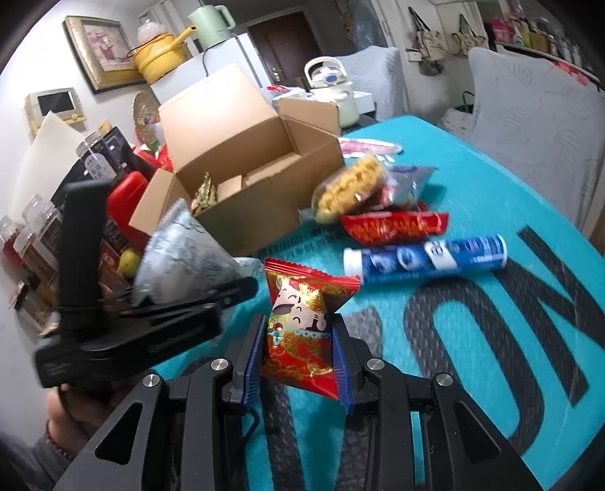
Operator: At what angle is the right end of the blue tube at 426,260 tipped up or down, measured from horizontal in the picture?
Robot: 7° up
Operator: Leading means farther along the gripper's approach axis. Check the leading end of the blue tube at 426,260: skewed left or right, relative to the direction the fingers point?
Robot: left
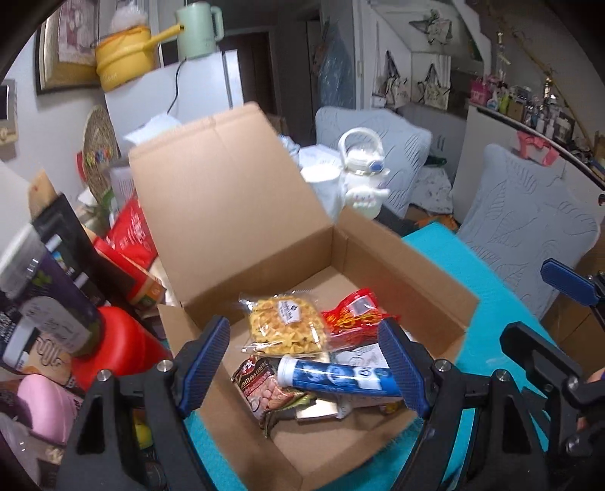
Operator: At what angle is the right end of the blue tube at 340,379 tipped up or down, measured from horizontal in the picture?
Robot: 8° down
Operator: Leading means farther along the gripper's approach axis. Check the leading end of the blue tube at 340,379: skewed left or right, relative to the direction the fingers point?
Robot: left
